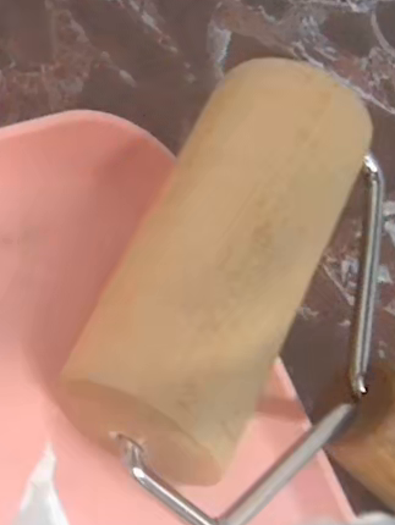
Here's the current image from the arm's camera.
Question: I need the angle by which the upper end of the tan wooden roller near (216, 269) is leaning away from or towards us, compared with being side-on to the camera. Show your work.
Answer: Ends: upper (309, 66); lower (130, 459)
Axis, lower to upper (right, down, forward): (0.37, -0.79, 0.50)
Result: Away by 32°.

